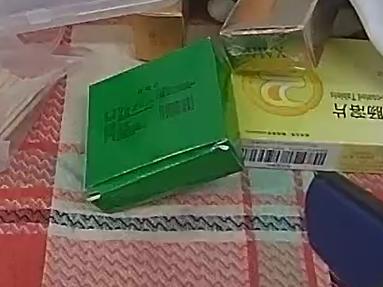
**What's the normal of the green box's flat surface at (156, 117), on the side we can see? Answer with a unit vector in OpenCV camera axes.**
[-0.39, -0.59, -0.71]

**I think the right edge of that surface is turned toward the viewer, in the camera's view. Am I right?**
Yes.

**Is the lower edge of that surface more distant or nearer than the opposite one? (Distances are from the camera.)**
Nearer.

